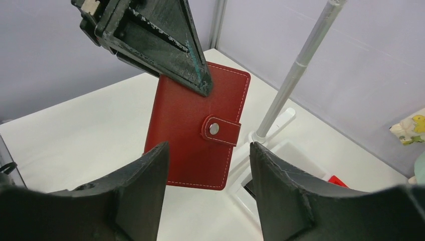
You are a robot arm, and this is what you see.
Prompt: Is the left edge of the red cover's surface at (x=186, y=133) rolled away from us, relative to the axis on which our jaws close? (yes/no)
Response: no

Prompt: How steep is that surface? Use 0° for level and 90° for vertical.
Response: 47 deg

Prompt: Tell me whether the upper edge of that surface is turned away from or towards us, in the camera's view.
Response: towards

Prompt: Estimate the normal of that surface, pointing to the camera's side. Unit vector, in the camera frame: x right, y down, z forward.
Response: x=0.20, y=0.09, z=-0.98

